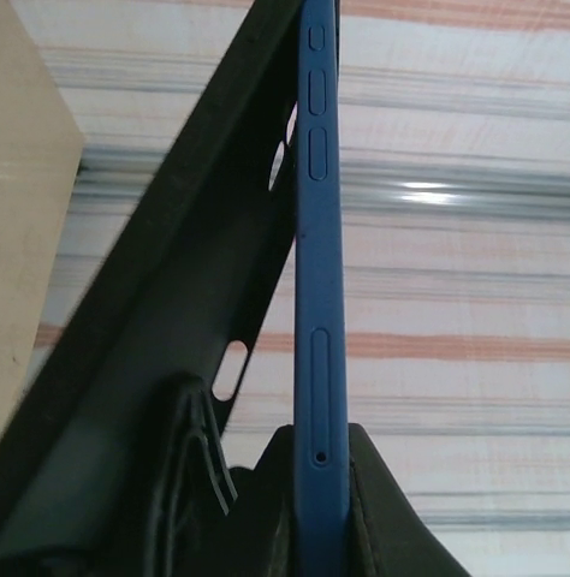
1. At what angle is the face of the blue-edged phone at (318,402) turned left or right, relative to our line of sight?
10° right
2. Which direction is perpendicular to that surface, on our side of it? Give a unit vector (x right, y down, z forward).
(0.11, -0.34, -0.93)
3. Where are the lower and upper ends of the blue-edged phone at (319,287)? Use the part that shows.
(325,576) and (313,0)
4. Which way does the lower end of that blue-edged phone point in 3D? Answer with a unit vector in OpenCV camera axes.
(-0.01, 0.93, -0.36)
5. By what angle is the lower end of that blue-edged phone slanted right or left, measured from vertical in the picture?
1° right
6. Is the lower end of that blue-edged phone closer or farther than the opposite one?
closer
